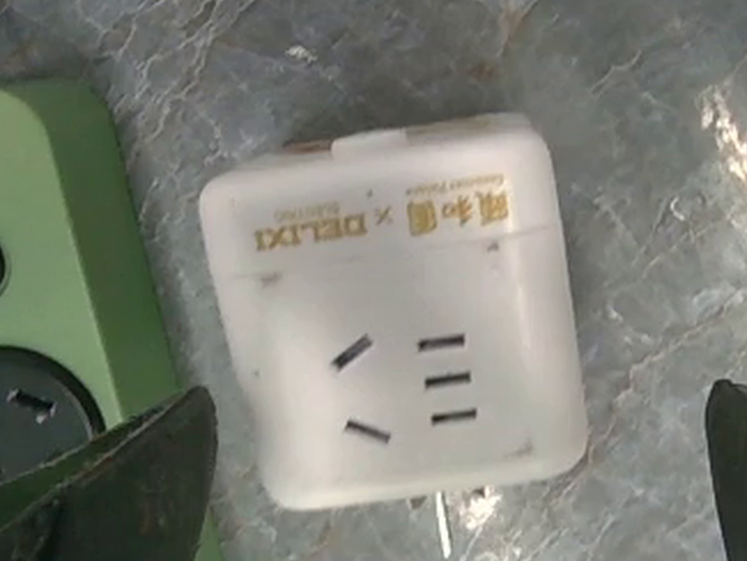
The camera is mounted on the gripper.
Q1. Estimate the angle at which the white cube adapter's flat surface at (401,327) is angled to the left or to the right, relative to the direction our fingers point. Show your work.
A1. Normal (right, down, forward): x=-0.12, y=0.24, z=-0.96
Fingers: x=0.07, y=-0.76, z=0.65
Result: left by 1 degree

